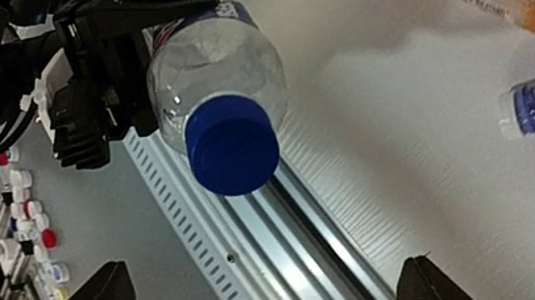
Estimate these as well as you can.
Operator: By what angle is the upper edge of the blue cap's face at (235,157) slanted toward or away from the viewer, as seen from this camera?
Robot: Toward by 27°
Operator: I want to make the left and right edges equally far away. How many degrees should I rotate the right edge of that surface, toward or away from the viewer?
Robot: Turn it toward the viewer by 4°
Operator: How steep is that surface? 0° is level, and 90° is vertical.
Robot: 47°
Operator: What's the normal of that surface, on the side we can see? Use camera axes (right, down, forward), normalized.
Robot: x=0.12, y=0.44, z=-0.89
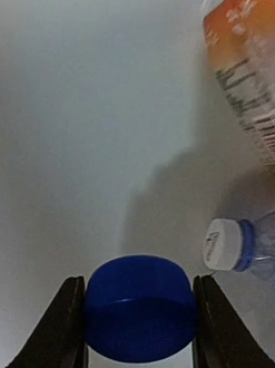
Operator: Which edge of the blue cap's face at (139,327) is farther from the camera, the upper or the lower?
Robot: Lower
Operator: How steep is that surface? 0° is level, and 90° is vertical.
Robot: 21°
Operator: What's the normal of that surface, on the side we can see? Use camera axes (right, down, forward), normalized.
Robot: x=0.03, y=0.39, z=-0.92
